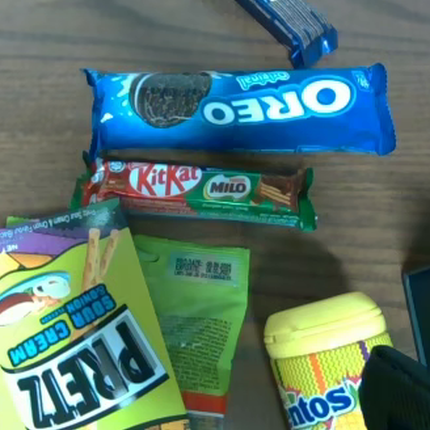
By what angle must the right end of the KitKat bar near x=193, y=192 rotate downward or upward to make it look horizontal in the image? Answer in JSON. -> {"turn": "up", "degrees": 7}
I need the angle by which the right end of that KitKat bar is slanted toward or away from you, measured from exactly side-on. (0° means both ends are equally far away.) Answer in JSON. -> {"direction": "away", "degrees": 5}
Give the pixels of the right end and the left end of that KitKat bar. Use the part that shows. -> x=317, y=207 and x=73, y=176
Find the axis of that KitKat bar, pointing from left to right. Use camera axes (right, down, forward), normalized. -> [0.98, 0.13, 0.13]
